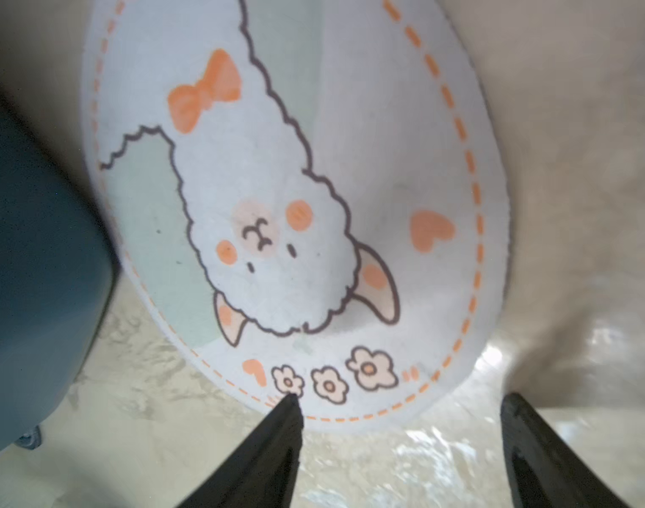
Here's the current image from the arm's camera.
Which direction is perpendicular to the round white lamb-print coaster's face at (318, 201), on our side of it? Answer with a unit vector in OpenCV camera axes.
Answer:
x=-0.52, y=0.36, z=-0.77
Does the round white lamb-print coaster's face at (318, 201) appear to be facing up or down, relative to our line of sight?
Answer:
down
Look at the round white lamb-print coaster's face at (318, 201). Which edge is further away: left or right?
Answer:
the left edge
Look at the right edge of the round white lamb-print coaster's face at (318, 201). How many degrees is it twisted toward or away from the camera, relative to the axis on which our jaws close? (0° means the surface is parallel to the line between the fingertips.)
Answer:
toward the camera by 17°
